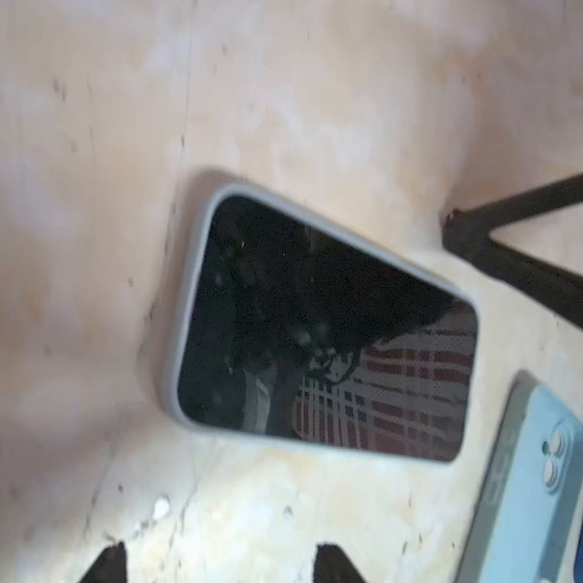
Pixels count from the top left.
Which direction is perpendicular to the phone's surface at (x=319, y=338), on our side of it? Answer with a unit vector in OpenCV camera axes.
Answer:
x=0.62, y=-0.03, z=-0.78
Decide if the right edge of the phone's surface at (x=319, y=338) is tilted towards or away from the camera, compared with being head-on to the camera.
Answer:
away
